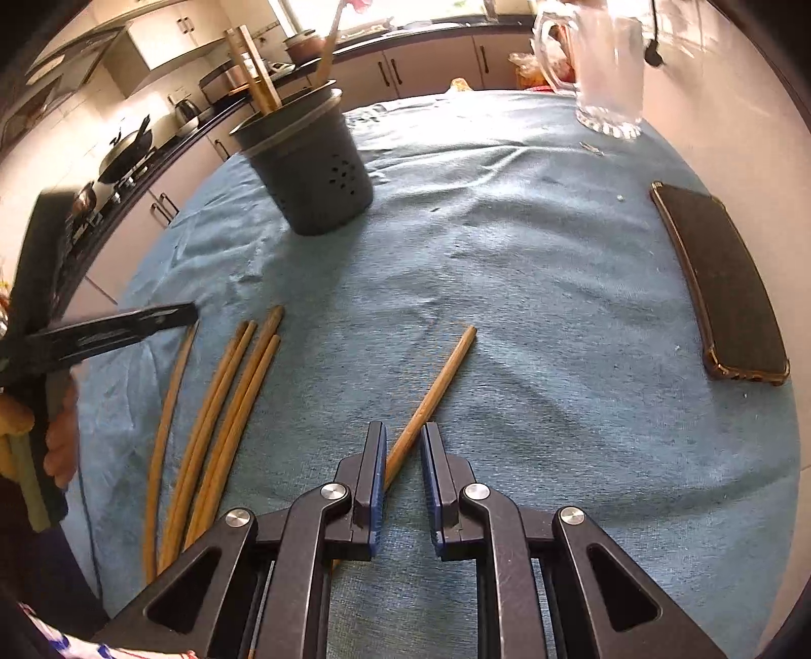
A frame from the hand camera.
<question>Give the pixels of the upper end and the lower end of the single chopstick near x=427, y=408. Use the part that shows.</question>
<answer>x=474, y=327 and x=377, y=487</answer>
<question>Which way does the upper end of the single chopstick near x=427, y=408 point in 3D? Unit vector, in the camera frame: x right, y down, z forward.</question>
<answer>x=0.52, y=-0.77, z=0.37</answer>
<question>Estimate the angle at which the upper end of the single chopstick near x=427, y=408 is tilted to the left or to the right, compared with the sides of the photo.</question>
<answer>to the right by 31 deg</answer>
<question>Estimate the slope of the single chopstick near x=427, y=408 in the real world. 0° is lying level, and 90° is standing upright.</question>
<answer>2 deg</answer>
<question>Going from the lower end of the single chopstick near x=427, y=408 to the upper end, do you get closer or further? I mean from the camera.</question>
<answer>further</answer>
